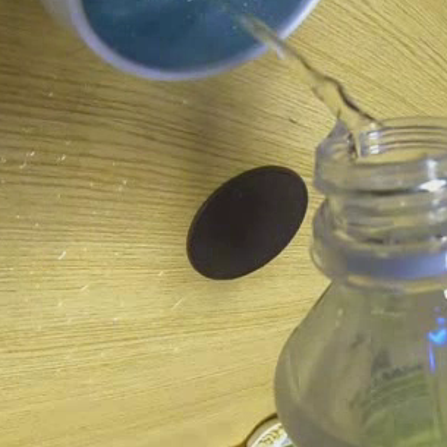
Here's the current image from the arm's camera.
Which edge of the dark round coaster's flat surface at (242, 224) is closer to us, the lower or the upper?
Upper
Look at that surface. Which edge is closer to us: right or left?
Left
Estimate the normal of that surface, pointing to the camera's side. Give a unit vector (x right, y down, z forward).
(0.46, 0.56, -0.69)
